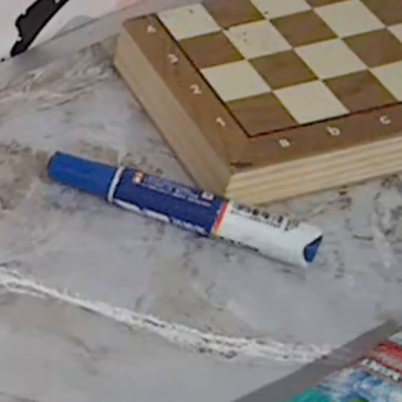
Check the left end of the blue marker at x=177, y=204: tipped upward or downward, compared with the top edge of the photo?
upward
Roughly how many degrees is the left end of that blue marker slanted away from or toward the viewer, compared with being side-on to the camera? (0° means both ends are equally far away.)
away from the viewer by 6 deg
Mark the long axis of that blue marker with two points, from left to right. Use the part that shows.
x=48, y=163 and x=318, y=250
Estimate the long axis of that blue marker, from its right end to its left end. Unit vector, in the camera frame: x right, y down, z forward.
[-0.94, -0.33, 0.09]
